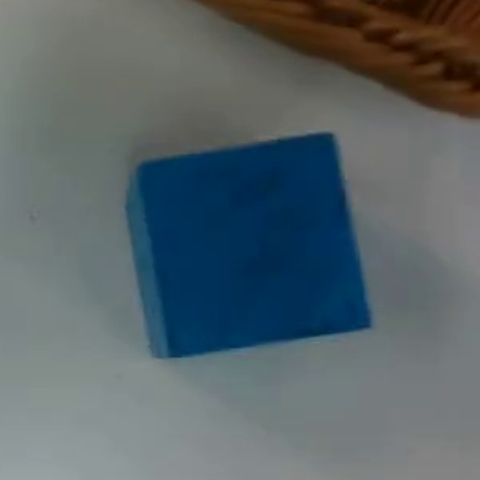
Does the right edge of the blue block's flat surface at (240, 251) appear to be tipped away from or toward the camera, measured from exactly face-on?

Away.

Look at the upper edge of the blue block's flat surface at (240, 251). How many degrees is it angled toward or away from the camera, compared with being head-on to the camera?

7° away.

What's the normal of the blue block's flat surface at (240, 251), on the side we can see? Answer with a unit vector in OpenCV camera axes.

[0.19, -0.14, -0.97]

